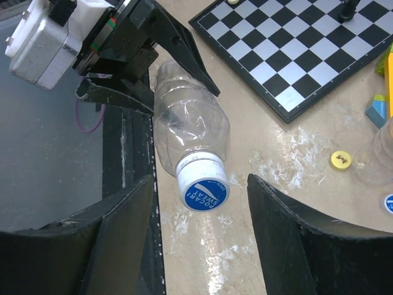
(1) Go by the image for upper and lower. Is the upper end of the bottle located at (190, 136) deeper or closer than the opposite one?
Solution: deeper
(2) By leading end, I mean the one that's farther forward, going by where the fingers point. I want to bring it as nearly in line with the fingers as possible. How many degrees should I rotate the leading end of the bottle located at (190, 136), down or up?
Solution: turn it 2 deg up
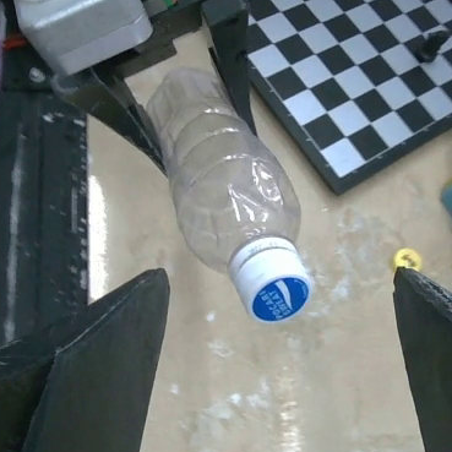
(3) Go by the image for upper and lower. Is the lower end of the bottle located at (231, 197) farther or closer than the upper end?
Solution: closer
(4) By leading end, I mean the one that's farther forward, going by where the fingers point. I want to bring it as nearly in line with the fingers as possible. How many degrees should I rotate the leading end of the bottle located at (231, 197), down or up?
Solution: turn it 2 deg up
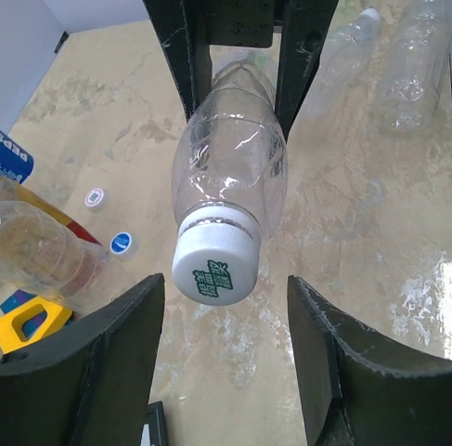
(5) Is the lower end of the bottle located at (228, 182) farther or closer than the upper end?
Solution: closer
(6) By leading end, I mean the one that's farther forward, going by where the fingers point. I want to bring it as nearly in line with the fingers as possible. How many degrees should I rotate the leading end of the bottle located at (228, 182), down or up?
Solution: turn it 8 deg down
